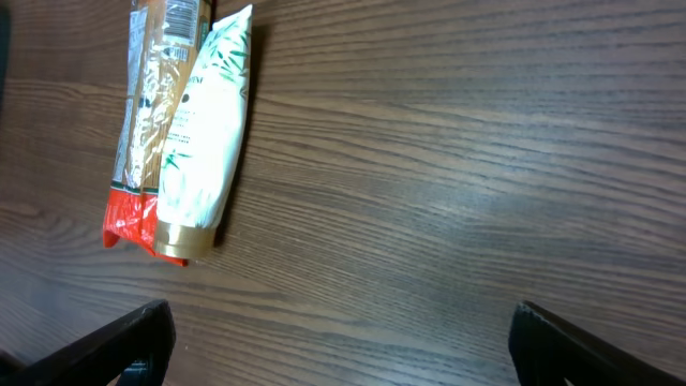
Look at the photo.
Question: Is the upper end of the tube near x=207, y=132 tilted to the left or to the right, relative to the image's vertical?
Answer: Right.

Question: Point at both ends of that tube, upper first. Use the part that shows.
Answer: x=240, y=1 and x=176, y=257

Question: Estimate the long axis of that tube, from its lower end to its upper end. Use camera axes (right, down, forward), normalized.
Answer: [0.24, -0.97, 0.00]

